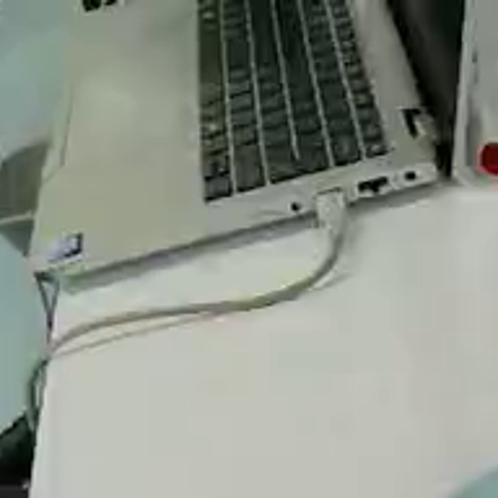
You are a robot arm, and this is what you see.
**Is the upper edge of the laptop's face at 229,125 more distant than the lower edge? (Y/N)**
Y

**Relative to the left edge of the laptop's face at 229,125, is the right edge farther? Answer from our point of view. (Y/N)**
N

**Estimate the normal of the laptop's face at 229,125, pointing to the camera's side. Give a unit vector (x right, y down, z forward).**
[-0.41, -0.77, -0.49]

